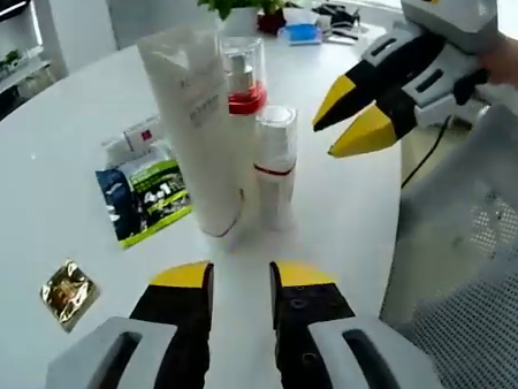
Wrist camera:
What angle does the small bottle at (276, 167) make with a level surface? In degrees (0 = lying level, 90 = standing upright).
86 deg.
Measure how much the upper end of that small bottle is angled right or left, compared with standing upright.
1 deg left.
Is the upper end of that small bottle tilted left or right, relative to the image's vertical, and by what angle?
1 deg right.
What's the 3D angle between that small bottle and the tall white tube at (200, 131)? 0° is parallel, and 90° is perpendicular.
3 deg.
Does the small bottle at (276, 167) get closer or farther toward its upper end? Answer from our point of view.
Closer.
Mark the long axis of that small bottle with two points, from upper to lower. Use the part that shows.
(276, 105) and (273, 229)
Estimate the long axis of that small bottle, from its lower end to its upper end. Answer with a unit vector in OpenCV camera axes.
(-0.02, -0.72, -0.70)
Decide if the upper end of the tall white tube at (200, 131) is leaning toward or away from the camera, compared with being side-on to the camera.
Toward the camera.
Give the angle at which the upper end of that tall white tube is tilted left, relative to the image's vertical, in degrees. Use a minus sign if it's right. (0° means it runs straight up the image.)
13
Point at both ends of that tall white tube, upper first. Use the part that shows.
(177, 28) and (226, 235)
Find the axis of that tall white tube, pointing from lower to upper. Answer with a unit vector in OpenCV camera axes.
(-0.06, -0.68, -0.73)
